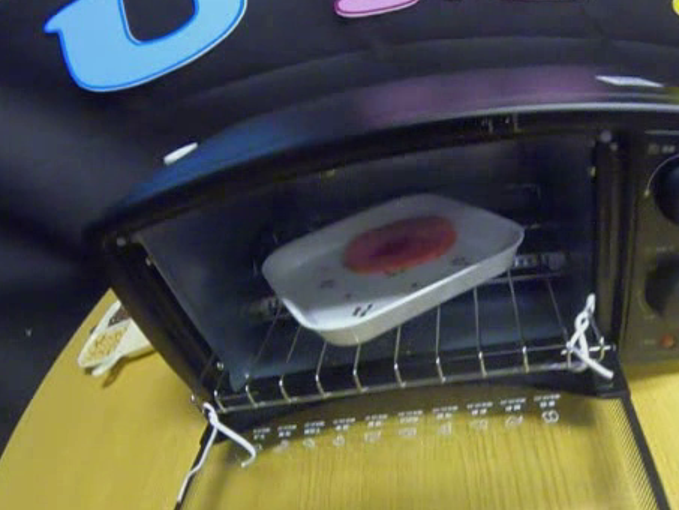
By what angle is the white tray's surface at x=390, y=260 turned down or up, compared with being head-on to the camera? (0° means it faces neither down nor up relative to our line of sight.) 58° up
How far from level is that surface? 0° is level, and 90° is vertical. 1°
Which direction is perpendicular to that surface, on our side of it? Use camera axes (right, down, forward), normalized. x=-0.31, y=-0.82, z=-0.47
